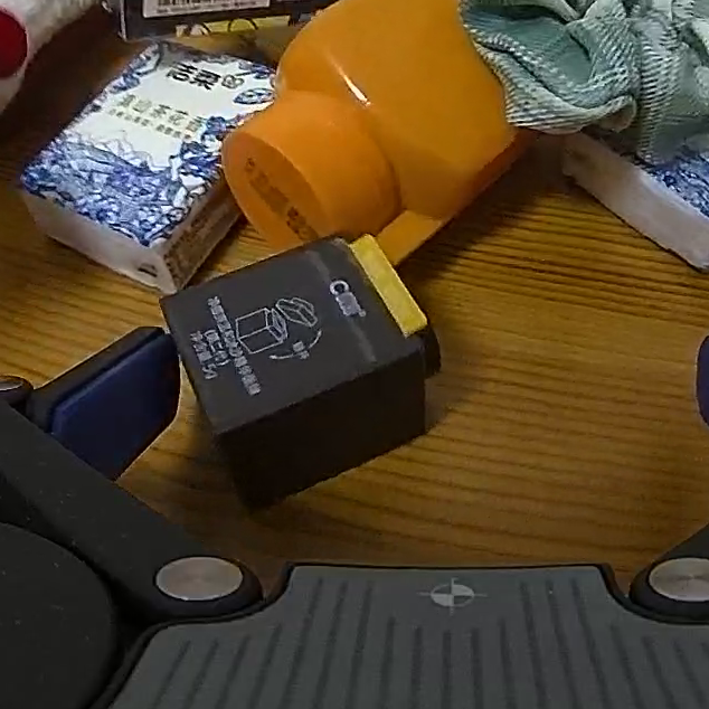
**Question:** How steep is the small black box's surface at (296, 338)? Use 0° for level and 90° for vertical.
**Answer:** 1 deg

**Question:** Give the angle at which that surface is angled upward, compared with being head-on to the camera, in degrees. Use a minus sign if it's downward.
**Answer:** 34

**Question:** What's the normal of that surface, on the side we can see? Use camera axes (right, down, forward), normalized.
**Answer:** x=-0.06, y=-0.54, z=-0.84

